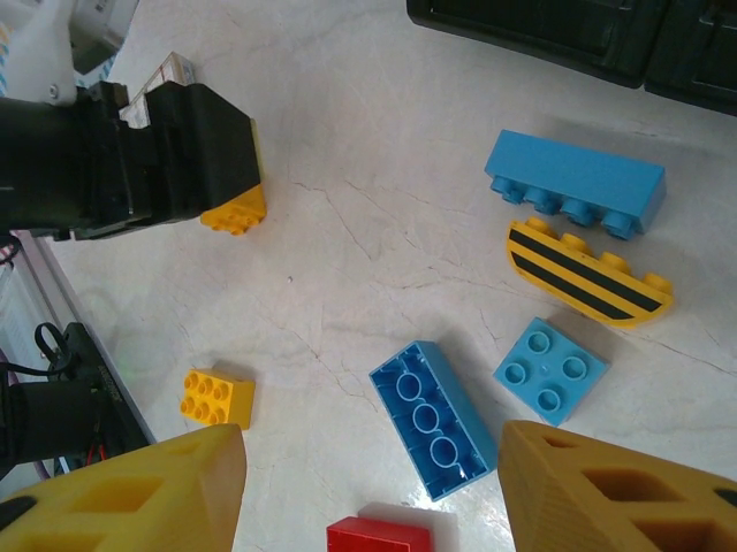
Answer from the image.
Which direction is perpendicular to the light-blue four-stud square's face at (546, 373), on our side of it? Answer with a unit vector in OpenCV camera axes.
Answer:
x=-0.55, y=-0.17, z=-0.82
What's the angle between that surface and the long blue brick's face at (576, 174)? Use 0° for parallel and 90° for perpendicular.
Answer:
2°
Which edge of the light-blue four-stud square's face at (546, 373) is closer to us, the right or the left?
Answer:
the right edge
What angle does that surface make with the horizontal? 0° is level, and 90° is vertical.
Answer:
2°
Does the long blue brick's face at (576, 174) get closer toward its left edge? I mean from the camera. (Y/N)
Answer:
N
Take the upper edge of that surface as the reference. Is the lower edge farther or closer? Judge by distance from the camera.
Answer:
closer
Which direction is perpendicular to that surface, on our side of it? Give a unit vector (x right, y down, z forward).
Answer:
x=-0.56, y=-0.13, z=-0.82
